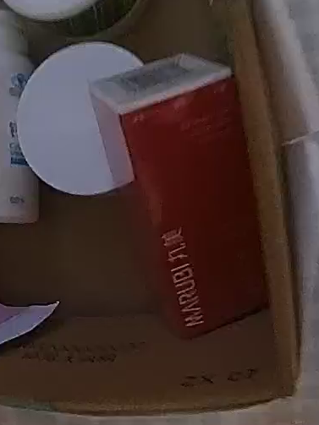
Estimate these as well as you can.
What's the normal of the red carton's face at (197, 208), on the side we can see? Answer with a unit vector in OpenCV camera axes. x=0.21, y=0.43, z=-0.88
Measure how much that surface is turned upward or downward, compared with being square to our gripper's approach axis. 14° up
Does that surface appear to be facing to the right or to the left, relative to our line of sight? right
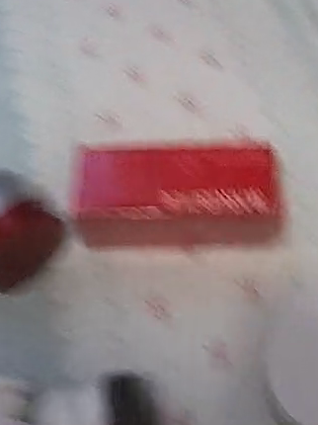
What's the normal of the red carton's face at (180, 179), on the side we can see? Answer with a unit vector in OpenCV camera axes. x=-0.10, y=-0.43, z=-0.90
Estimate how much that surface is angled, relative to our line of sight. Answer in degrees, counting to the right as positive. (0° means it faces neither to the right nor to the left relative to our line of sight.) -4
